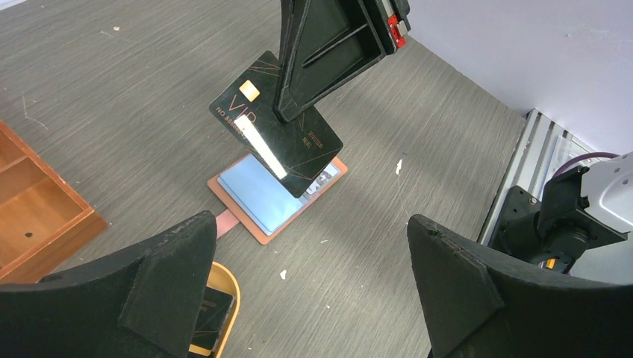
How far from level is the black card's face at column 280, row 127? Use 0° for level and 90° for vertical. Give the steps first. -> Normal (right, down, forward): [0.47, 0.12, -0.87]
Up: [0.26, -0.43, -0.87]
Result: 34 deg
